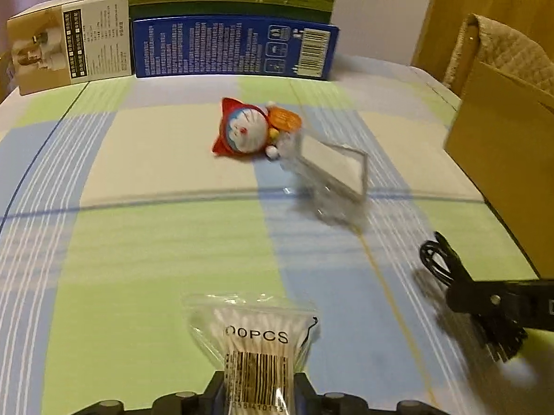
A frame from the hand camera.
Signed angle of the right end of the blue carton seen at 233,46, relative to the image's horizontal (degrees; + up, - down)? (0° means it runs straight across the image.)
-1
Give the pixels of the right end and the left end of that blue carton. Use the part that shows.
335,55 and 131,52
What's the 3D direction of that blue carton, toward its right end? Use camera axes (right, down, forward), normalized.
(0.98, -0.01, 0.20)
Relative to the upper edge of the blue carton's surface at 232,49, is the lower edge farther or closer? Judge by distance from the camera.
farther
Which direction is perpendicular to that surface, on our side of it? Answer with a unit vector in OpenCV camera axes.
(0.16, 0.65, -0.74)
